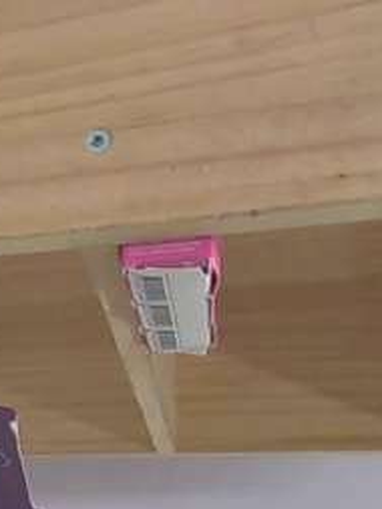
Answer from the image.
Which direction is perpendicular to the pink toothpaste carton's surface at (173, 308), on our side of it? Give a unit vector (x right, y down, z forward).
x=0.00, y=0.93, z=-0.37
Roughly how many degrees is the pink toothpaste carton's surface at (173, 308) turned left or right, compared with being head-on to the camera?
Left by 2°.
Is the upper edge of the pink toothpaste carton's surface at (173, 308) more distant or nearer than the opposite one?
Nearer.
